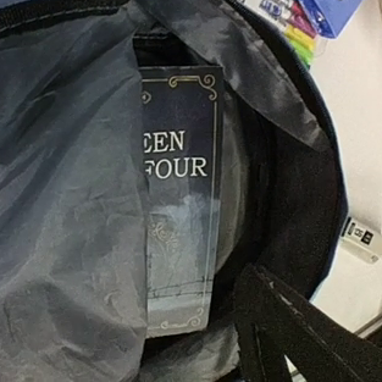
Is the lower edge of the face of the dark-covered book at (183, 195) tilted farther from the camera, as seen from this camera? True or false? true
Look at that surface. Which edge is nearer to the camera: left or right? the left edge
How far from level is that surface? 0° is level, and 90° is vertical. 13°
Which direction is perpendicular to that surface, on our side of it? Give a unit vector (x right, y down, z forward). [0.31, 0.28, -0.91]
